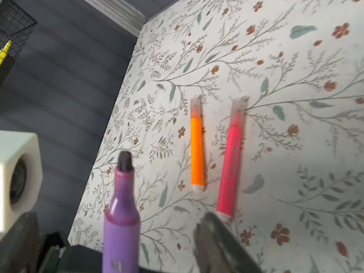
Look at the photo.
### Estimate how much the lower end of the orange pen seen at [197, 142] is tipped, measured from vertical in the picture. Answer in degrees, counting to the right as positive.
2

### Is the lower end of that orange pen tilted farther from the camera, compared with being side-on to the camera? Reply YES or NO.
NO

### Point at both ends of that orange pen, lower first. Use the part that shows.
[198, 192] and [195, 96]

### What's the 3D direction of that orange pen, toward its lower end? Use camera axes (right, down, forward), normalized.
x=-0.02, y=0.85, z=-0.53

